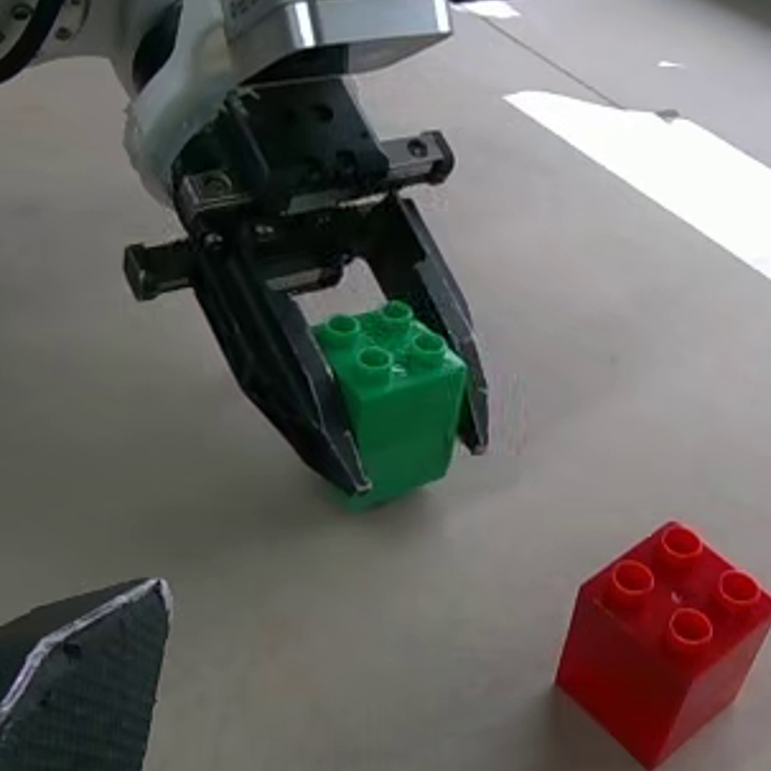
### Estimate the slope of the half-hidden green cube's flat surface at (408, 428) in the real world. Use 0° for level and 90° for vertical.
87°

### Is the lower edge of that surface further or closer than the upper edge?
further

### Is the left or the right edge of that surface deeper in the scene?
the right edge

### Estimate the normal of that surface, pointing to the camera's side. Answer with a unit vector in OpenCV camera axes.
(0.49, 0.54, -0.68)

